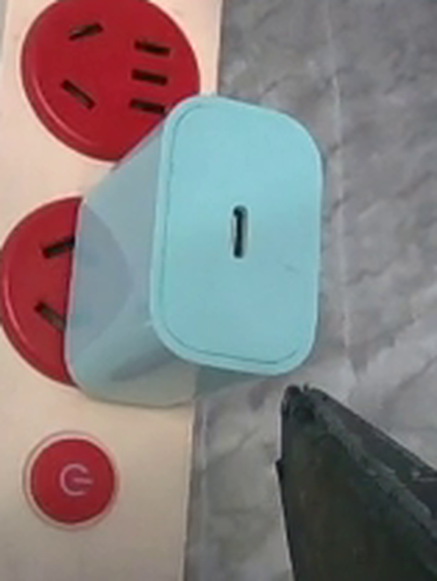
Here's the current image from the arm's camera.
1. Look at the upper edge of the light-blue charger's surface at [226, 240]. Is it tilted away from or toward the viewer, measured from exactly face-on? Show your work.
Normal (right, down, forward): (0.27, -0.22, -0.94)
Result: Away.
